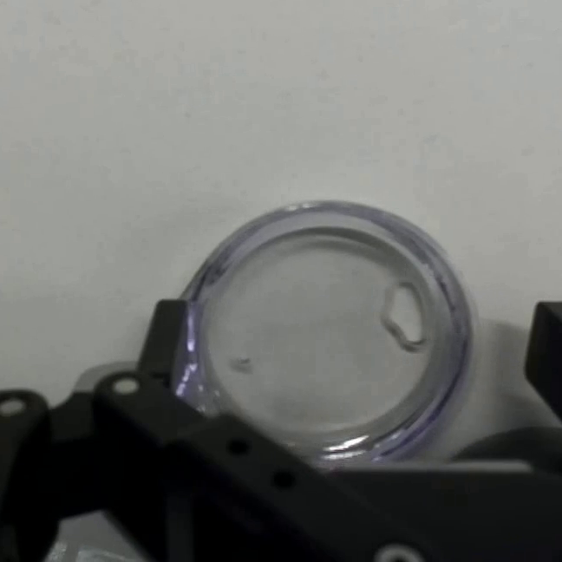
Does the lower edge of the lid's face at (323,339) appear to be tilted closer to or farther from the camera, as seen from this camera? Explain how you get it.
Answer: Normal (right, down, forward): x=0.06, y=0.28, z=-0.96
Result: Farther from the camera
